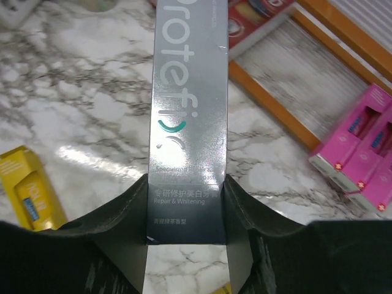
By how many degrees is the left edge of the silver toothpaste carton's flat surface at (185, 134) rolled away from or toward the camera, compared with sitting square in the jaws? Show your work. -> Normal (right, down, forward): x=0.09, y=-0.16, z=-0.98
Line between the fingertips: x=1.00, y=-0.01, z=-0.01
Result: toward the camera by 6 degrees
